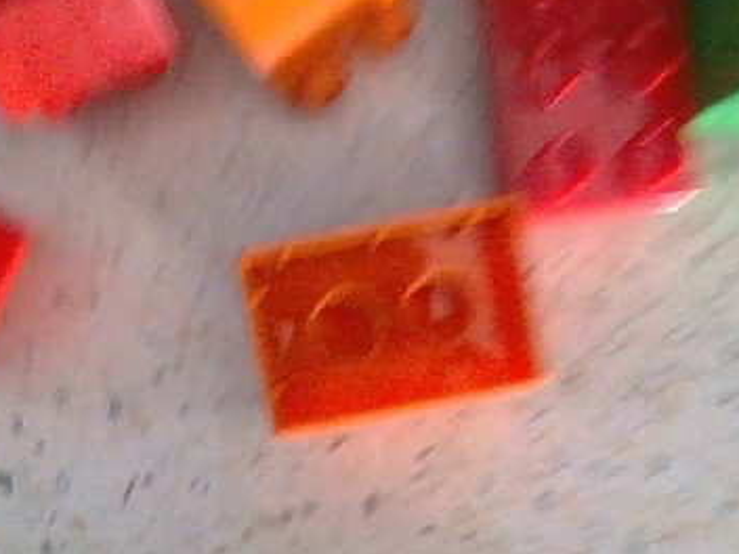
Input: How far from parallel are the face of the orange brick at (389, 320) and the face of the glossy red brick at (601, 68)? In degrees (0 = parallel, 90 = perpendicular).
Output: 2°
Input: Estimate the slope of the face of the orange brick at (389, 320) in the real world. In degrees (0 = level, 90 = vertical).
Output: 3°
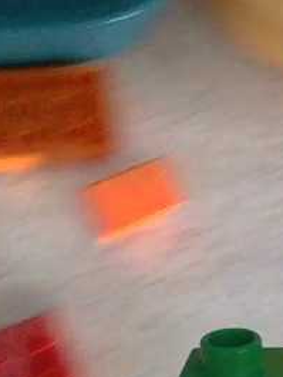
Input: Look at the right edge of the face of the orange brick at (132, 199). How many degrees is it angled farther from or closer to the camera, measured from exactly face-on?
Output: Farther from the camera by 3°
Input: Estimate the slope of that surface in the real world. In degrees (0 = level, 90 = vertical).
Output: 1°
